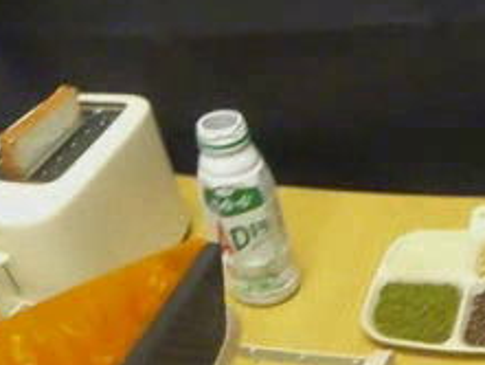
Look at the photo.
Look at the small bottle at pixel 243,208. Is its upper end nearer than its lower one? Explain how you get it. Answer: Ends: upper 216,111; lower 274,303
Axis, lower to upper (right, down, forward): (-0.20, -0.86, -0.47)
Result: Yes
